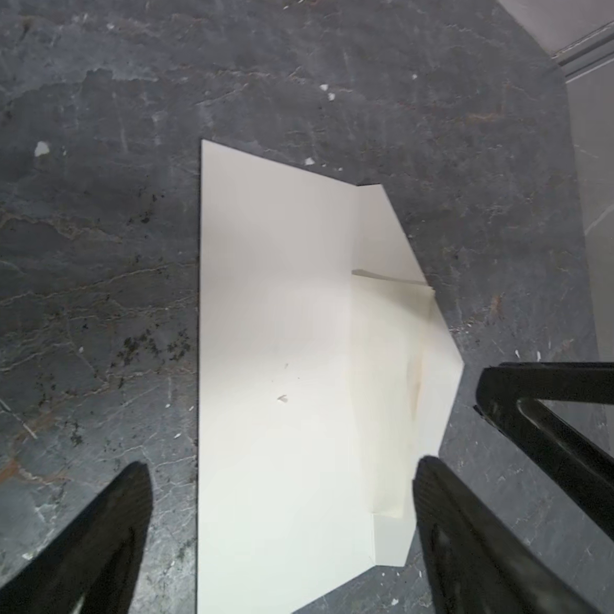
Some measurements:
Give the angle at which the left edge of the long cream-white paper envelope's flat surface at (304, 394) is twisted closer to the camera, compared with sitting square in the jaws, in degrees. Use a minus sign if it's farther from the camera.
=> 33
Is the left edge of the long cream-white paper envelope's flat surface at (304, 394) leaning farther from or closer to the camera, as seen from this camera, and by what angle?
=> Closer to the camera by 37°
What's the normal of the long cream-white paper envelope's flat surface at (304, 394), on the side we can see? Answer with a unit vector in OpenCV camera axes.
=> (0.60, -0.07, -0.79)
